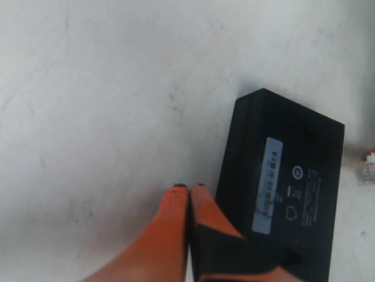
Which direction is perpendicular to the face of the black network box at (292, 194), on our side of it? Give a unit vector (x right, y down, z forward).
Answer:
(0.40, -0.11, -0.91)
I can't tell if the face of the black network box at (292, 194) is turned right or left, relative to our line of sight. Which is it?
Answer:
right
